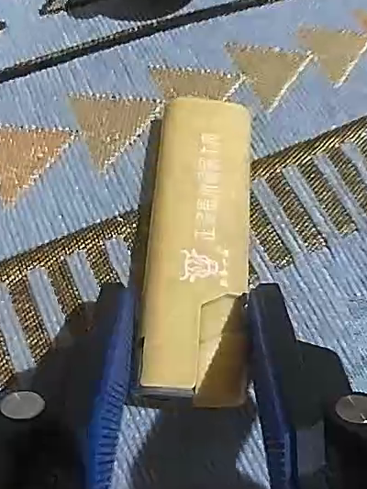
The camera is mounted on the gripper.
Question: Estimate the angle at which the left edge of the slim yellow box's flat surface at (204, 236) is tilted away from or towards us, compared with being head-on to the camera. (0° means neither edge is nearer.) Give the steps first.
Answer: Normal (right, down, forward): x=0.15, y=-0.39, z=-0.91
Result: 12 degrees towards us.

